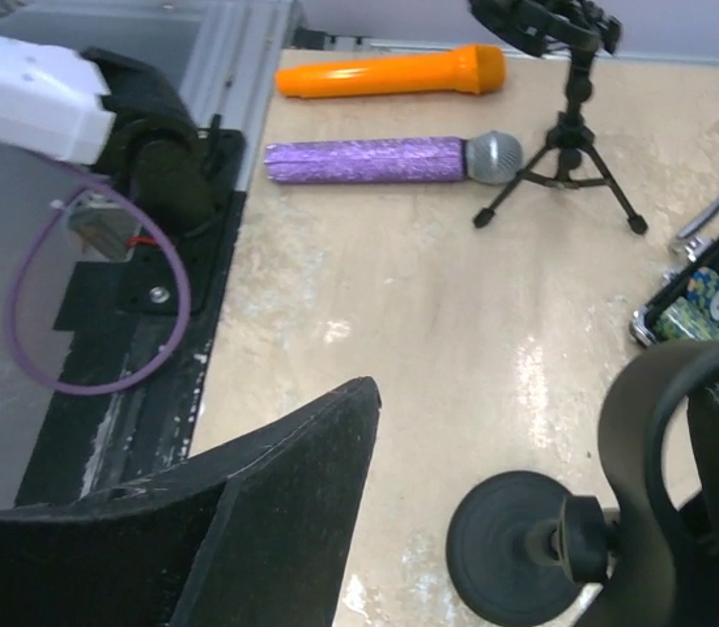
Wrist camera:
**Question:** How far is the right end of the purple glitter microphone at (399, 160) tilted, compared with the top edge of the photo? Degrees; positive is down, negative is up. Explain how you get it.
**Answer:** Ends: right (522, 157); left (264, 164)
Result: -1

